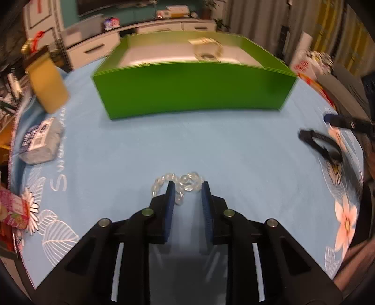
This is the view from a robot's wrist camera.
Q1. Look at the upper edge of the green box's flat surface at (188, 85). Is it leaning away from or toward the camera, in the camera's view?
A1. toward

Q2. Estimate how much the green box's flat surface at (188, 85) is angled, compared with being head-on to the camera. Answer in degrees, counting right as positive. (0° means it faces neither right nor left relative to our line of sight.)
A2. 10

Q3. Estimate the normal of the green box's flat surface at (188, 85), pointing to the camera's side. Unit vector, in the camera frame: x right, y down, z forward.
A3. x=0.14, y=0.86, z=-0.50

